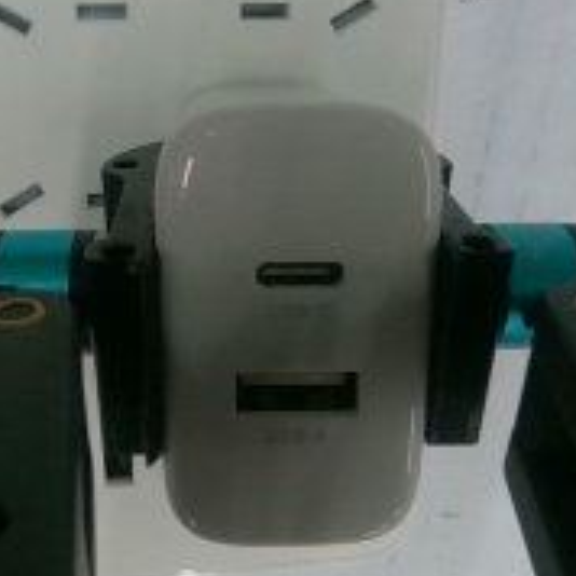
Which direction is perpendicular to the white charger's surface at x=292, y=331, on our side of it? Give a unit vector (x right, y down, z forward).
[0.11, 0.31, -0.94]
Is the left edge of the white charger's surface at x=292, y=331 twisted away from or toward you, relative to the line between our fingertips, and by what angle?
0°
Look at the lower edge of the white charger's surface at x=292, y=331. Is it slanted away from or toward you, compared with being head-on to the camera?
away from me
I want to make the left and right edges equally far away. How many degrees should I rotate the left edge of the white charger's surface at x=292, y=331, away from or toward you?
turn it 7° away from me
